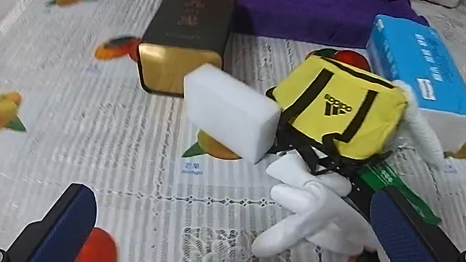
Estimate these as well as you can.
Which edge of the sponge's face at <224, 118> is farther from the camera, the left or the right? Left.
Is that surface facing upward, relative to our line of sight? No.
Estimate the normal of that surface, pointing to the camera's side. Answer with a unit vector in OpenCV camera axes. (-0.61, 0.49, -0.62)
